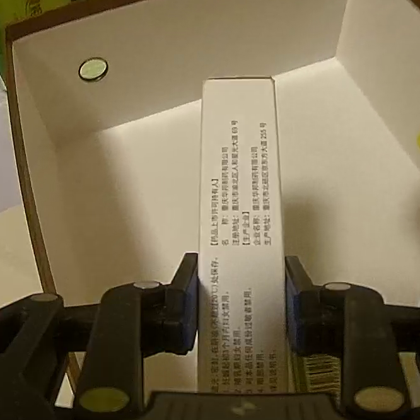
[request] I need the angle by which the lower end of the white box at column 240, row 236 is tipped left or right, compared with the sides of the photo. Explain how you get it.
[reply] Ends: lower column 243, row 393; upper column 237, row 78
Result: Right by 1°
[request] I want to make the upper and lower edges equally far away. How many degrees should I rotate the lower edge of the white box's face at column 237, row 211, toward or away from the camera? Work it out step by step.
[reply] Normal (right, down, forward): x=-0.05, y=-0.34, z=-0.94
Result: Turn it away from the camera by 20°
